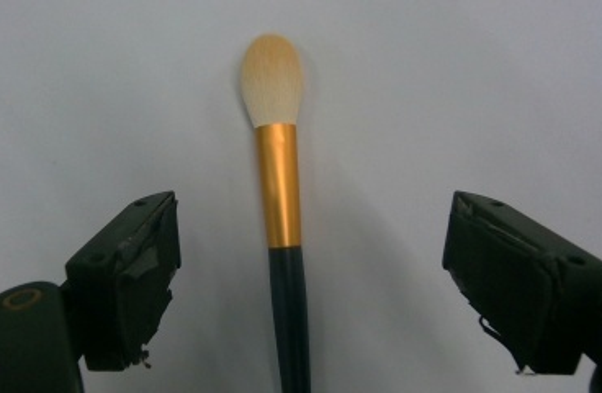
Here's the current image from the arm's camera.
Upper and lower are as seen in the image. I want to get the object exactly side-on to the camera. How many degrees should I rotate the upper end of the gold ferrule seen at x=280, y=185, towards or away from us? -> Turn it 7 degrees towards us.
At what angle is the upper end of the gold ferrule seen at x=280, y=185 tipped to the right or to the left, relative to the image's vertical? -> 5 degrees left.
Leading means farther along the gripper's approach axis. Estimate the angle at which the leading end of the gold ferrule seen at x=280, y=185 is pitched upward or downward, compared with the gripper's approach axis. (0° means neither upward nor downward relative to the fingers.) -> 67 degrees up.
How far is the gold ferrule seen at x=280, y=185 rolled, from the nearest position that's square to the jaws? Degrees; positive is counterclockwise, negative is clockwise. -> 6
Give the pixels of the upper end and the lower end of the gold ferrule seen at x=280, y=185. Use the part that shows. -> x=274, y=123 and x=286, y=247
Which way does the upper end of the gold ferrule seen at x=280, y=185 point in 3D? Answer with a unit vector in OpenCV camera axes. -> x=-0.10, y=-0.99, z=0.08
